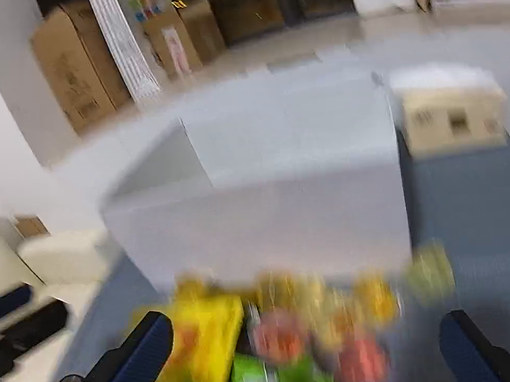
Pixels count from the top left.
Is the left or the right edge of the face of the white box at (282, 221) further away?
left

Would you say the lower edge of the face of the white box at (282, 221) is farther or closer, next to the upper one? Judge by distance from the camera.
farther

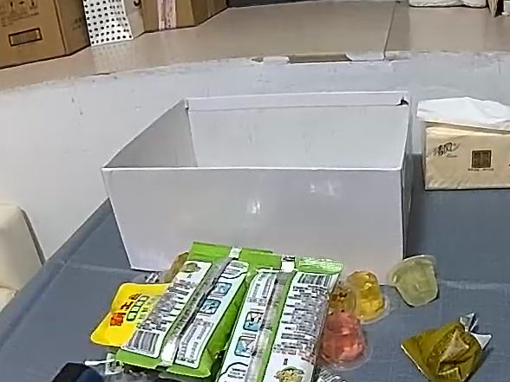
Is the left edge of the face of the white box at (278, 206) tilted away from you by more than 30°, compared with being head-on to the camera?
no

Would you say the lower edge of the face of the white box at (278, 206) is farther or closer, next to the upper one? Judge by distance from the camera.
farther

